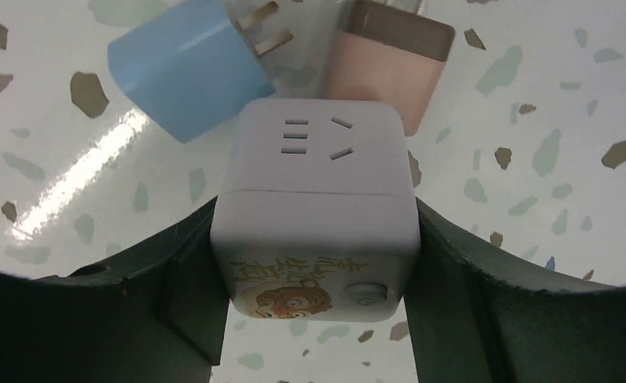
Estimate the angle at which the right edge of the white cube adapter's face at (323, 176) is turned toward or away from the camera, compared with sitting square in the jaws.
Away by 2 degrees
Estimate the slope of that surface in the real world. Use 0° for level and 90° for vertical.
60 degrees
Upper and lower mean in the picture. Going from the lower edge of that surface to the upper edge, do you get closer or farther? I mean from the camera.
Farther
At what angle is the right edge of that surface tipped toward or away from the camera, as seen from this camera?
Away by 3 degrees
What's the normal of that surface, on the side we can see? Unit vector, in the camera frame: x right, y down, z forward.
[0.02, -0.56, -0.83]
